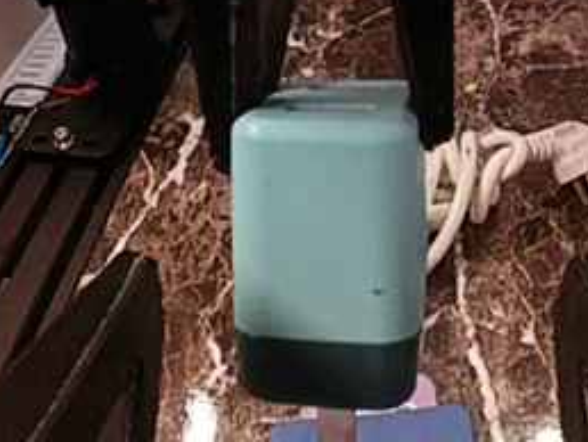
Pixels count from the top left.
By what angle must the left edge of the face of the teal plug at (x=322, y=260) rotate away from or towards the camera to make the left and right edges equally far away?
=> Turn it 12° towards the camera
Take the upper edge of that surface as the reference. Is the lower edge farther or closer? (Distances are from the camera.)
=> Farther
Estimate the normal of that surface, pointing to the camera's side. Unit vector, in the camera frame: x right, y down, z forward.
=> [-0.23, 0.27, -0.94]
